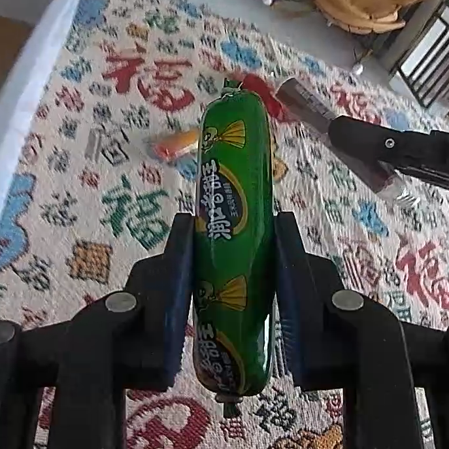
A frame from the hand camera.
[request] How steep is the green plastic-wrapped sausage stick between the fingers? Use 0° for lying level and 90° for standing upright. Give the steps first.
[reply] Ends: upper (236, 83); lower (229, 402)
Axis, lower to upper (right, down, forward): x=0.03, y=-0.96, z=0.29
Up: x=0.44, y=-0.53, z=-0.72
Result: 18°
